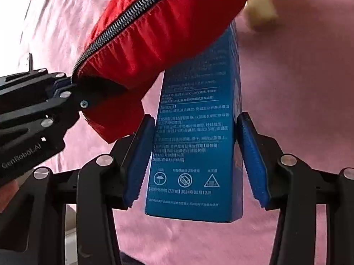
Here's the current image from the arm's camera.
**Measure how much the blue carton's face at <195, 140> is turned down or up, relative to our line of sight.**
17 degrees up

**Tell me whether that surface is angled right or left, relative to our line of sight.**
left

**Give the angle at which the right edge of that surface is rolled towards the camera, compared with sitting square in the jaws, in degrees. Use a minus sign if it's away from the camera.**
18

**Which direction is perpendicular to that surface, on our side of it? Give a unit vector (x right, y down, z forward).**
(-0.37, -0.32, -0.87)

